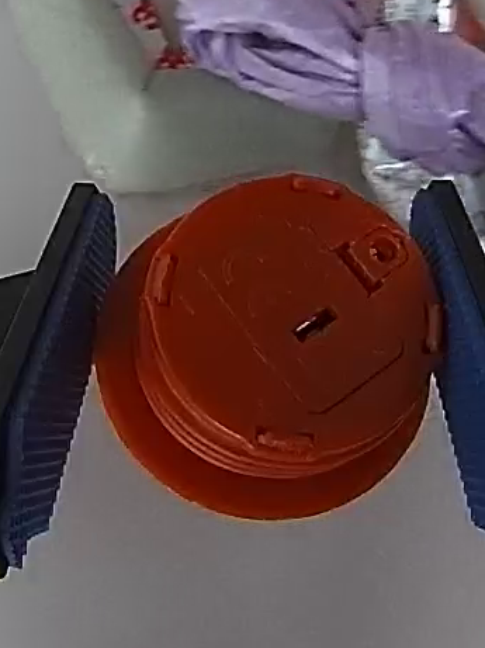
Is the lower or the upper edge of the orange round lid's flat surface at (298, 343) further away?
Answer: Upper
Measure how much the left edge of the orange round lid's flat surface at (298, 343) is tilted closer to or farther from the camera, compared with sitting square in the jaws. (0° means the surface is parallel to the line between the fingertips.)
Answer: Closer by 9 deg
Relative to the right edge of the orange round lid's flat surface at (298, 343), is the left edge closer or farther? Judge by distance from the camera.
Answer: Closer
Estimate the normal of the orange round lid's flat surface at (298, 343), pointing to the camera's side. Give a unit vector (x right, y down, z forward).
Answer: (0.15, -0.31, -0.94)
